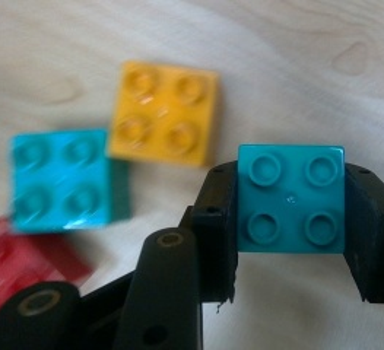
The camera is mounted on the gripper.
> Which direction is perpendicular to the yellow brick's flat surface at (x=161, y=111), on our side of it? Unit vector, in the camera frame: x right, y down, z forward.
(-0.24, -0.02, -0.97)
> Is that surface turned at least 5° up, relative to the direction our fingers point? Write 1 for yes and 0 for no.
1
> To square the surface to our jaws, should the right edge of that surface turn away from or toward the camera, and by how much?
Turn it away from the camera by 3°.
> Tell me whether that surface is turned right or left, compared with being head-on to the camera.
Left.
